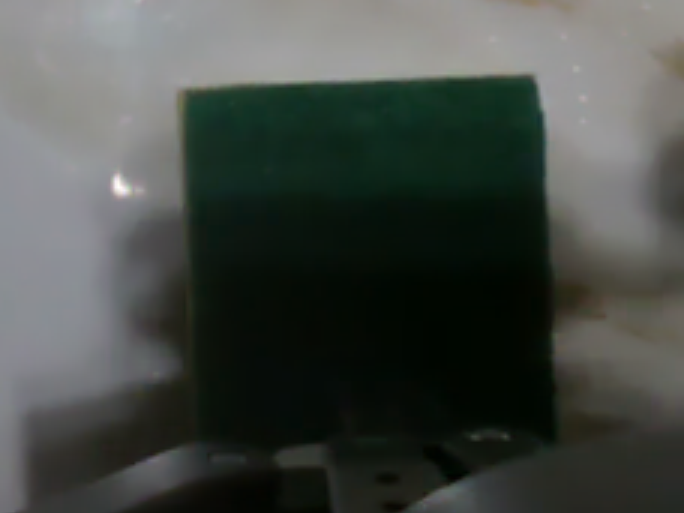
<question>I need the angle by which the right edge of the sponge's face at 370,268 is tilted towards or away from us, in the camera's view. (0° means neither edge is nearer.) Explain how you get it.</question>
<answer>Normal (right, down, forward): (0.10, 0.14, -0.98)
Result: 7 degrees away from us</answer>
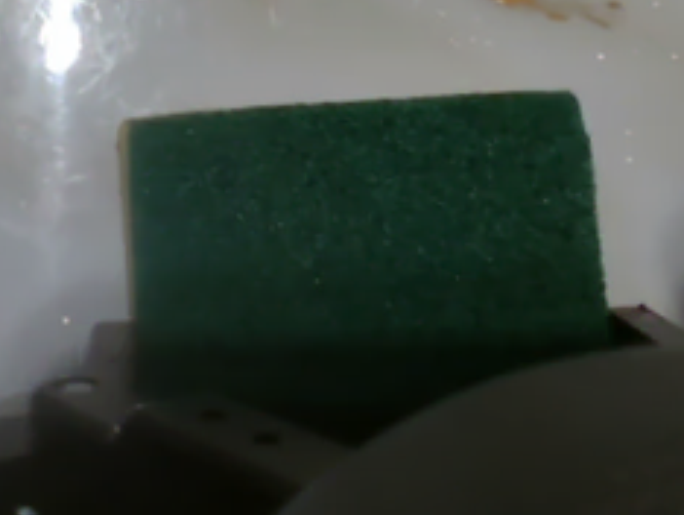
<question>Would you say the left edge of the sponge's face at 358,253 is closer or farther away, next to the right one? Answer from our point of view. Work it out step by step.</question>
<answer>Normal (right, down, forward): (0.14, -0.08, -0.99)
Result: closer</answer>
